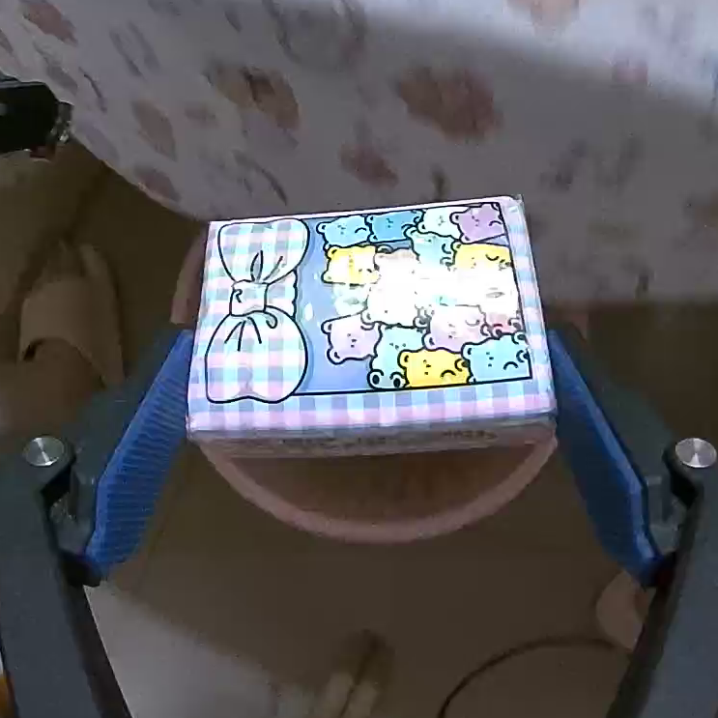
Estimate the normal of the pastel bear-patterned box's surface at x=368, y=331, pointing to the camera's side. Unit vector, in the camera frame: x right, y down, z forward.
[-0.10, -0.33, -0.94]

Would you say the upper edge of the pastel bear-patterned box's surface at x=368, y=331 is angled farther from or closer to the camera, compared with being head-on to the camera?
Farther

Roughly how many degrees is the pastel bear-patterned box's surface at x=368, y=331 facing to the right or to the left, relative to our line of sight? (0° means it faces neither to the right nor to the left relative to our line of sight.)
Left by 5 degrees

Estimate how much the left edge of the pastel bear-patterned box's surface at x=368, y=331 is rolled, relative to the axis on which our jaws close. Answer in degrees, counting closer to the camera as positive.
-5

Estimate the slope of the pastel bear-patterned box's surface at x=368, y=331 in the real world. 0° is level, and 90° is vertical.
13 degrees

